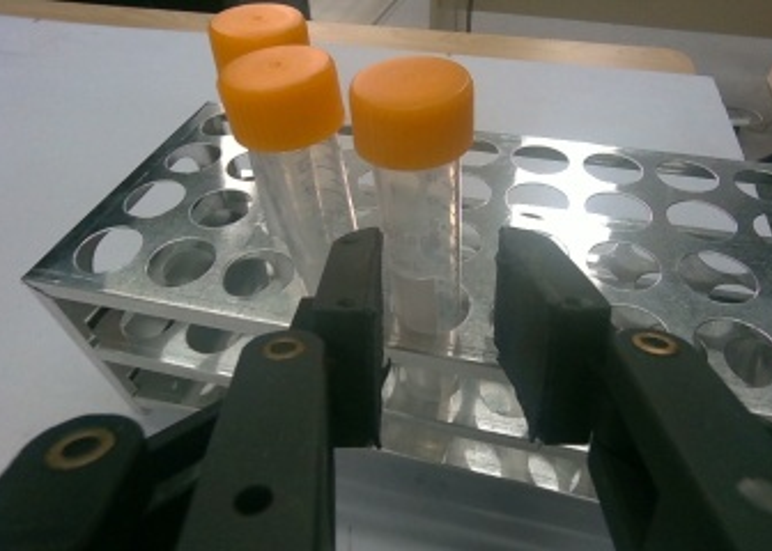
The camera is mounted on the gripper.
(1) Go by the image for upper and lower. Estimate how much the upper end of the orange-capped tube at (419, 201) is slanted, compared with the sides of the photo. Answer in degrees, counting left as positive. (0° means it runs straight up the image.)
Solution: 5
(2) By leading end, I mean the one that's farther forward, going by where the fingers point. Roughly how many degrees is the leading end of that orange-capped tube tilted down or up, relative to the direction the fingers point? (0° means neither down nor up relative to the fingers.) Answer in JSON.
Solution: {"direction": "down", "degrees": 59}
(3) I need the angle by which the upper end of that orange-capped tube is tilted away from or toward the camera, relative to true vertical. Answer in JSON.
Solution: {"direction": "toward", "degrees": 3}
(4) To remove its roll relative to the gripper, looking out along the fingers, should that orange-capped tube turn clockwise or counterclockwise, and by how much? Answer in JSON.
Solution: {"turn": "clockwise", "degrees": 7}
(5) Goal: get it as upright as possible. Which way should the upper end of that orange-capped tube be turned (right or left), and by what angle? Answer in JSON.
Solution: {"turn": "right", "degrees": 4}
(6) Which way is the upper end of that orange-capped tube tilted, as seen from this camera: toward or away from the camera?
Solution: Toward
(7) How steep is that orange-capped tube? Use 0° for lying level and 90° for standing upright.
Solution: 85 degrees
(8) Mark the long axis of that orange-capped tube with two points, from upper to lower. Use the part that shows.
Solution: (407, 57) and (431, 334)
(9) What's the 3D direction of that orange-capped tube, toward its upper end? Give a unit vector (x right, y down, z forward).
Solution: (-0.12, -0.65, -0.75)
